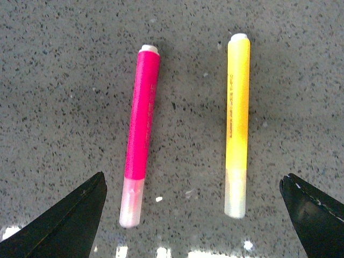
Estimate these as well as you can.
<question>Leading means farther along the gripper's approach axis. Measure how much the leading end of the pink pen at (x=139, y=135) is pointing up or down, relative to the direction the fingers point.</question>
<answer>up by 61 degrees</answer>
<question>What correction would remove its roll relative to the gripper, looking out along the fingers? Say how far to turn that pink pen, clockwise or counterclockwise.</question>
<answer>turn it counterclockwise by 7 degrees</answer>
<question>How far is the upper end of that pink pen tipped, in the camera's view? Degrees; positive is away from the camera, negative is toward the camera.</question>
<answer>-4</answer>
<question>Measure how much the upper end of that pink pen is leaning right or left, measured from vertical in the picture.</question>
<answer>right by 7 degrees</answer>
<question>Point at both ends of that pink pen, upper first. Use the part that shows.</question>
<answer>(x=150, y=45) and (x=128, y=227)</answer>
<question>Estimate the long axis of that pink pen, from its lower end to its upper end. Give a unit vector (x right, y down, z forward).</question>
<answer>x=0.12, y=-0.99, z=-0.01</answer>
